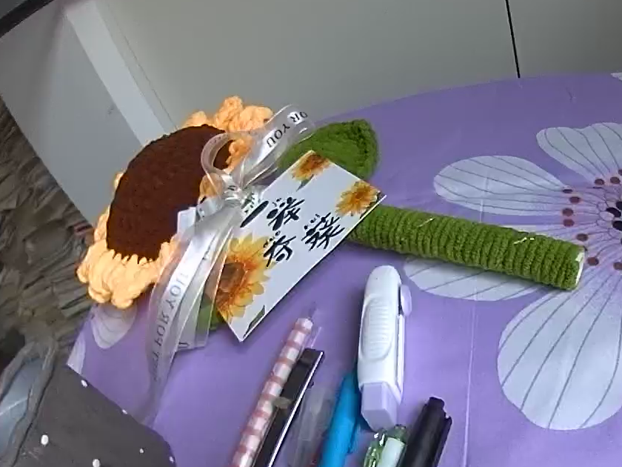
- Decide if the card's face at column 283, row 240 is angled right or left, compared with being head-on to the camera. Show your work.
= Normal (right, down, forward): x=-0.47, y=-0.60, z=-0.65
Result: left
